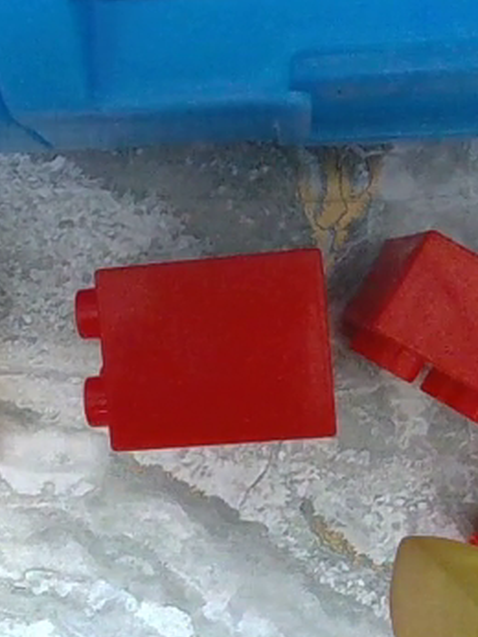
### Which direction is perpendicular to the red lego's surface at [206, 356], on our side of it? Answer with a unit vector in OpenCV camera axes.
(0.01, 0.07, -1.00)

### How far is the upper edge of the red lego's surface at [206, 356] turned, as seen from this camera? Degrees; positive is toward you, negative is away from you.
7

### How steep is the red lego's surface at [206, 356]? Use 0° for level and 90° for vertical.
1 degree.

